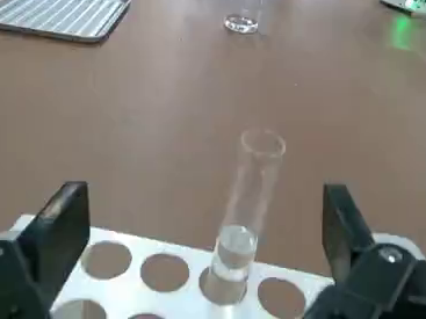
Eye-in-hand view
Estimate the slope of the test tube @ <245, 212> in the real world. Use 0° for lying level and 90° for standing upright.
87°.
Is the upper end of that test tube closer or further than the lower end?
Closer.
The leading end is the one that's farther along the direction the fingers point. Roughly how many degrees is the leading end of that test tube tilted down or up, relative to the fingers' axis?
Down by 73°.
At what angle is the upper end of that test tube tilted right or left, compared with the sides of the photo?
Right by 16°.
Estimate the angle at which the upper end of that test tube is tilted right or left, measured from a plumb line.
Right by 2°.
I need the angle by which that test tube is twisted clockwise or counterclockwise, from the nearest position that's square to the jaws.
Clockwise by 12°.
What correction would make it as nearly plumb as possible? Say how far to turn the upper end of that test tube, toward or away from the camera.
Turn it away from the camera by 3°.
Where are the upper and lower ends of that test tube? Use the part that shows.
<268, 130> and <219, 304>
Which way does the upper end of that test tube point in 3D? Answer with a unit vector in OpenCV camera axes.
x=0.17, y=-0.77, z=-0.62
